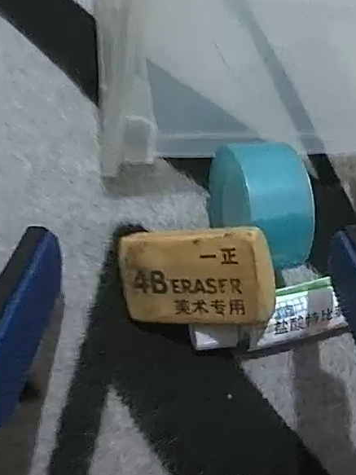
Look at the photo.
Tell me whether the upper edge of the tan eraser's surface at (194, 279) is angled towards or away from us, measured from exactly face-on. Towards us
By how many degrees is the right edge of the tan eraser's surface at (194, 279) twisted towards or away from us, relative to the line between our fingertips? Towards us by 27°
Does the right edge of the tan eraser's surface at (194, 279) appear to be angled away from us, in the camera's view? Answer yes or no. No
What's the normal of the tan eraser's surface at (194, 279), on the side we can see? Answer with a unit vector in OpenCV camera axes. x=-0.47, y=0.19, z=-0.86
